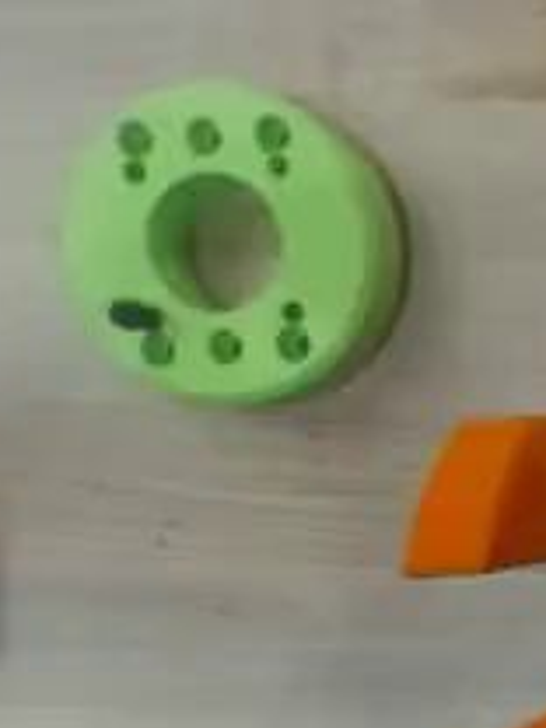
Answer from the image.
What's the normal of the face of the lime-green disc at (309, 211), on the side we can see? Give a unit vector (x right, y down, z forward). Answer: [-0.49, -0.06, -0.87]
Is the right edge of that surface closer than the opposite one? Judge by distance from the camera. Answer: yes
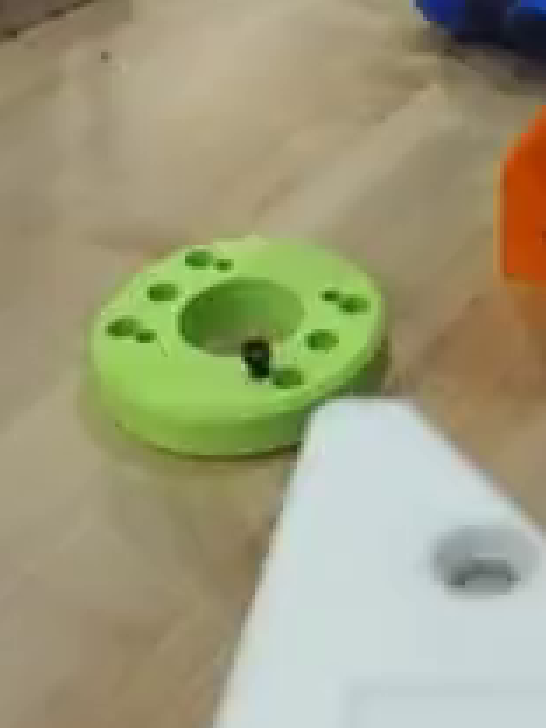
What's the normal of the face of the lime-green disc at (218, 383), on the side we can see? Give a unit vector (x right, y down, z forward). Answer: [-0.12, -0.74, -0.66]
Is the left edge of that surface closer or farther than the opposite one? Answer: farther
